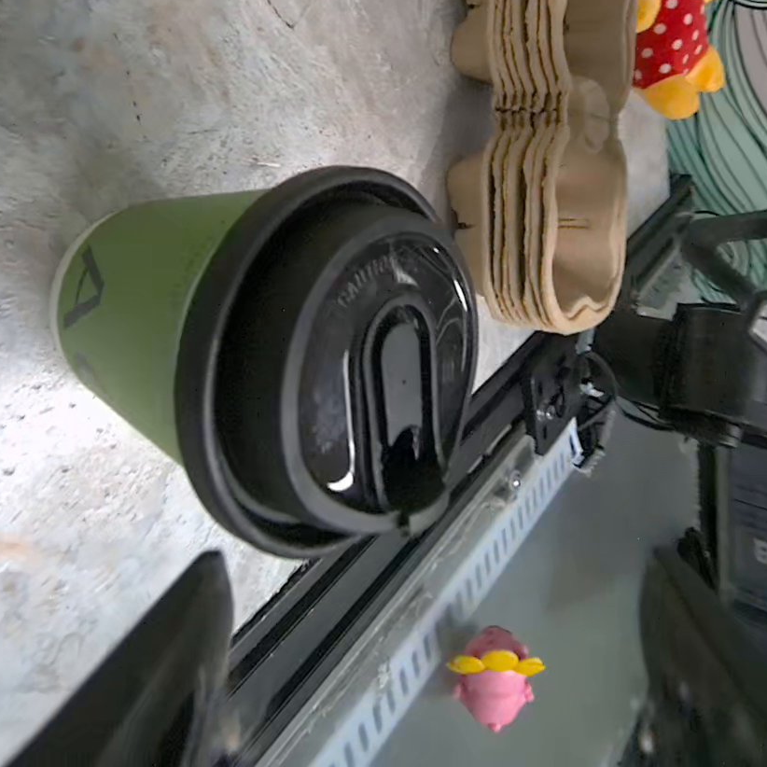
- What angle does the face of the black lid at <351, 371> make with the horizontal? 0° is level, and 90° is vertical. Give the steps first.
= Normal (right, down, forward): x=0.71, y=0.18, z=-0.68
Up: x=0.73, y=0.20, z=-0.65
Result: 3°
